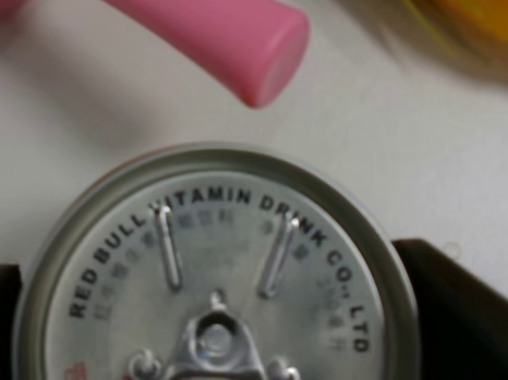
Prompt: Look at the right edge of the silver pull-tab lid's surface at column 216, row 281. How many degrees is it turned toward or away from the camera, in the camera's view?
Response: Away by 4°.

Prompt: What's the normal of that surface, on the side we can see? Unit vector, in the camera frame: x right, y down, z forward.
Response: (0.12, -0.09, -0.99)

